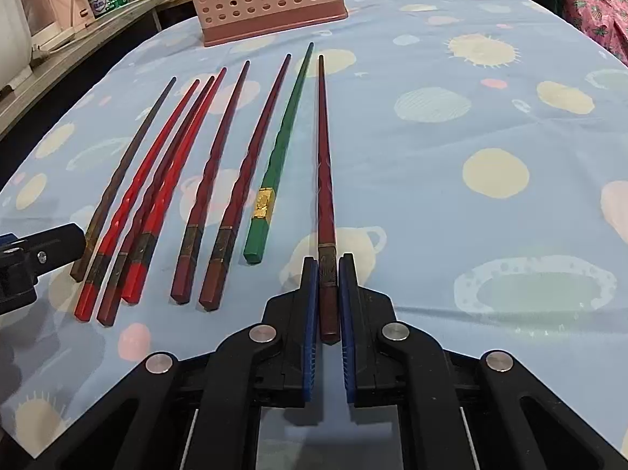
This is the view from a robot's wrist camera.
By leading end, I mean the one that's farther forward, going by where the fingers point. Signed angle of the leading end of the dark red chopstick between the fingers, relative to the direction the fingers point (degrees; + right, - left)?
-2

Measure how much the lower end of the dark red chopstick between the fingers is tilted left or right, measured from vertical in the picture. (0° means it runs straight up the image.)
2 deg right

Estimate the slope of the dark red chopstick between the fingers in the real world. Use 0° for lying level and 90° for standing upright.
1 deg

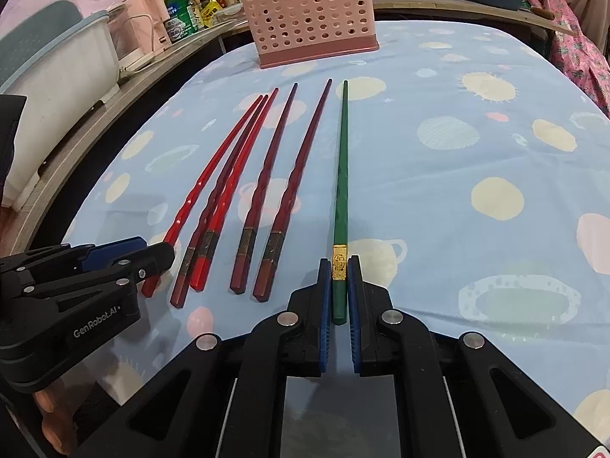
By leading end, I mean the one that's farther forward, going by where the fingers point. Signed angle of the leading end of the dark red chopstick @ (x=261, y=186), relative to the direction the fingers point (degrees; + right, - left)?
0

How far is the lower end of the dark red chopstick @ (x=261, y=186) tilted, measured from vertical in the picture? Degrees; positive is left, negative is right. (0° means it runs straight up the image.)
16

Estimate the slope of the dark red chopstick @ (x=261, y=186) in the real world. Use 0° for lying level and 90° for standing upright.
1 deg

